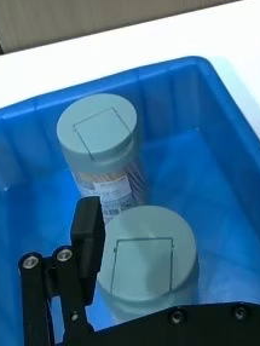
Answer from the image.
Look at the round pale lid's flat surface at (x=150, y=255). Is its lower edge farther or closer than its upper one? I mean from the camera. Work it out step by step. Normal (right, down, forward): (-0.12, -0.64, -0.75)
Result: closer
